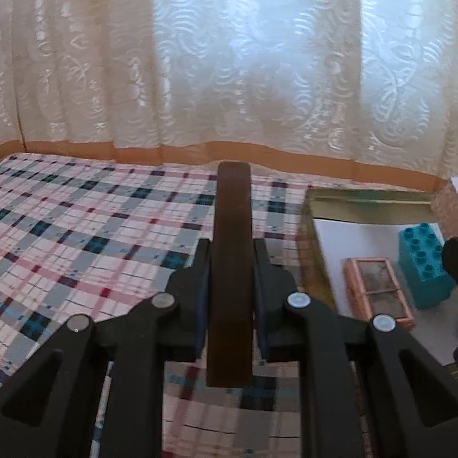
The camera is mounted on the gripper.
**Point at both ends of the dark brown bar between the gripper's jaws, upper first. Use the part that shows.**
(233, 161) and (230, 387)

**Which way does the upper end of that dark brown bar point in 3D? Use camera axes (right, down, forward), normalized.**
(0.02, -0.91, 0.42)

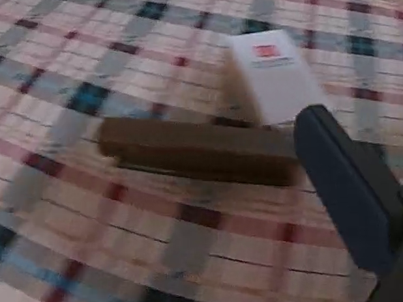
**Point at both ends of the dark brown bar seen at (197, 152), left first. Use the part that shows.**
(97, 137) and (297, 160)

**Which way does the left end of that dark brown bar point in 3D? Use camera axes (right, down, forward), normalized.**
(-0.99, -0.13, 0.04)

